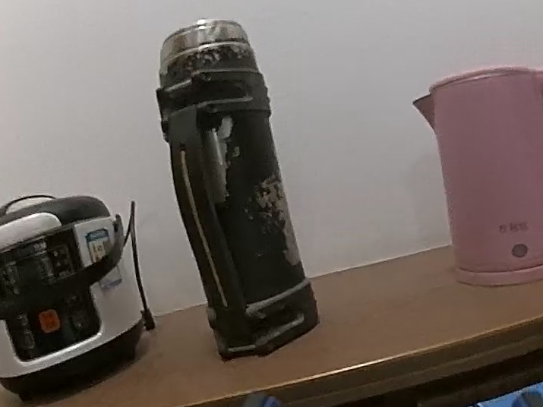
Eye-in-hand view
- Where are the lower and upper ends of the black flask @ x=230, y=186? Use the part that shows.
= x=274, y=350 and x=199, y=21
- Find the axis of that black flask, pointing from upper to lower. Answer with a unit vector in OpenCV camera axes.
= (0.24, 0.97, 0.00)
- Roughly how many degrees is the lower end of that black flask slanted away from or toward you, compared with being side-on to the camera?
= Toward me by 4°.
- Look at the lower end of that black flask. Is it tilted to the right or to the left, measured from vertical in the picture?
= To the right.
